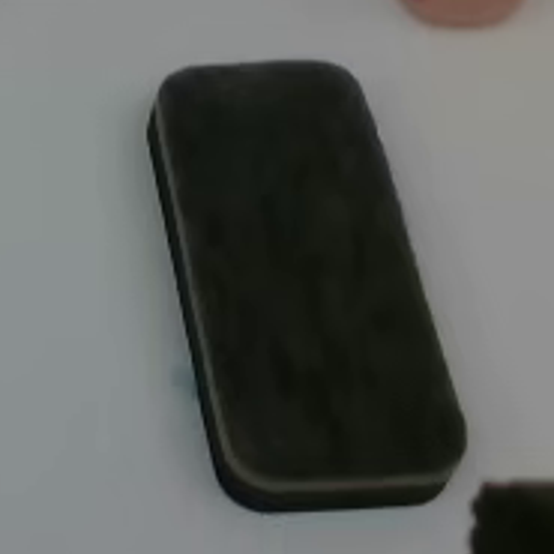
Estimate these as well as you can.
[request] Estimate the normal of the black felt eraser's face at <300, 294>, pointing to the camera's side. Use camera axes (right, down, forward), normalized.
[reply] [0.20, -0.52, -0.83]
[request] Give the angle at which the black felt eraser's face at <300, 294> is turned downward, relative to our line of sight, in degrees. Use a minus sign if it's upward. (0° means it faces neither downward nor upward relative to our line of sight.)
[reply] -31
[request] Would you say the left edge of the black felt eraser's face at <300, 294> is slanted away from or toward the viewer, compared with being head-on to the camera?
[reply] Toward
